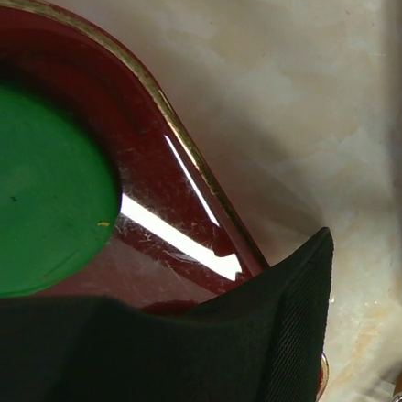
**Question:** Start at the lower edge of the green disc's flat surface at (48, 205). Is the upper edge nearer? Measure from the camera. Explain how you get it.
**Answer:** Normal (right, down, forward): x=-0.05, y=0.47, z=-0.88
Result: yep

